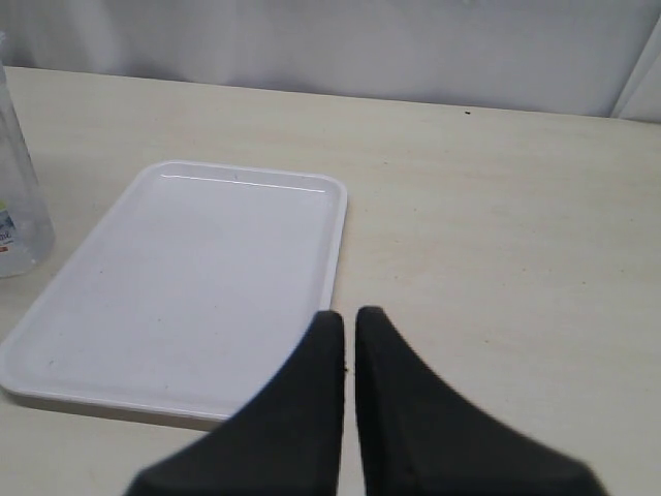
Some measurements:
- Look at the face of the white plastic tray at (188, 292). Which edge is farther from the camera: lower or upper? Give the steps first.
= Normal (right, down, forward): [0.05, -0.76, -0.64]
Result: upper
